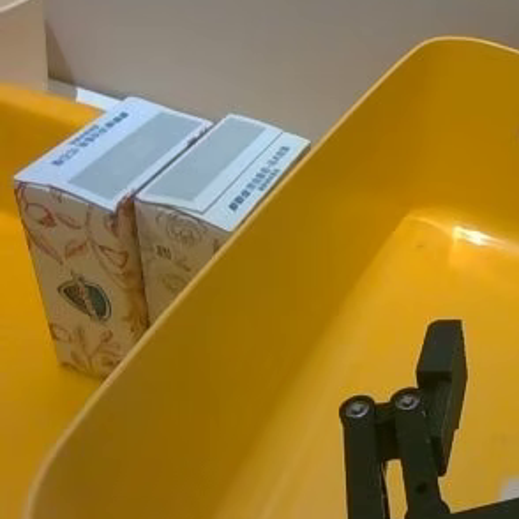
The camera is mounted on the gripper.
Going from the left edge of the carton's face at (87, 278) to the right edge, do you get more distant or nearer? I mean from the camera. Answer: Nearer.
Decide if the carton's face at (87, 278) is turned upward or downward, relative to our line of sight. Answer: Downward.
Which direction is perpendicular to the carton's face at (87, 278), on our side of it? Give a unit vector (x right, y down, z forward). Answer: [-0.45, 0.62, -0.64]
